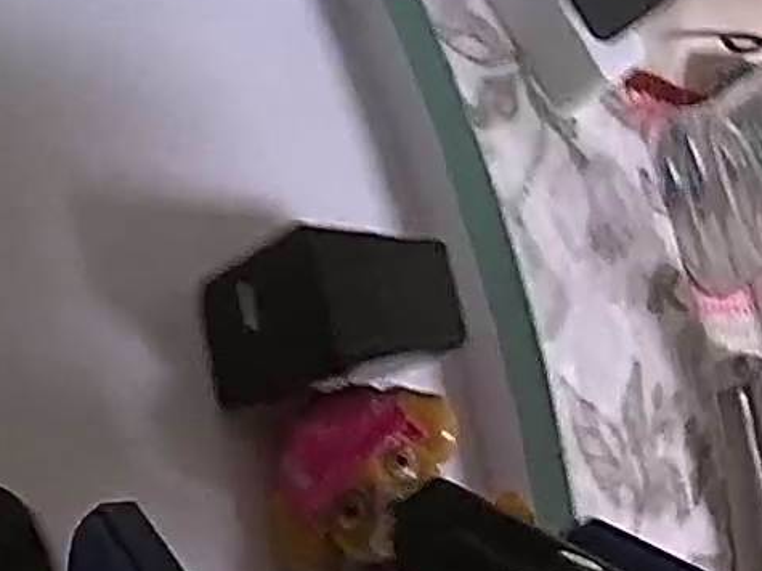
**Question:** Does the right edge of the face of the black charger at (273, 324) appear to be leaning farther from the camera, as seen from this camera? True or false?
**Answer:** False

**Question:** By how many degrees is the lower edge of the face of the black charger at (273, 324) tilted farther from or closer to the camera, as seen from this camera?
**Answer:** Farther from the camera by 5°

